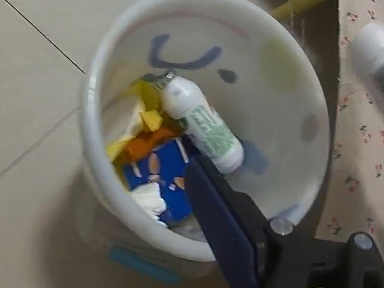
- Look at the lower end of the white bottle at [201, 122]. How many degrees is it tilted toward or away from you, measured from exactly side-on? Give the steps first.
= Ends: lower [237, 168]; upper [163, 77]
Axis, upper to lower (right, down, forward): x=0.61, y=0.71, z=0.36
Result: 20° away
